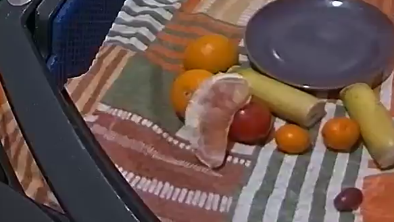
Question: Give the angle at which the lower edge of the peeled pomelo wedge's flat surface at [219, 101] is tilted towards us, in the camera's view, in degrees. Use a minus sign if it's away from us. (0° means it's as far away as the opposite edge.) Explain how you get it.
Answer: Normal (right, down, forward): x=-0.13, y=0.11, z=-0.98
Result: -5

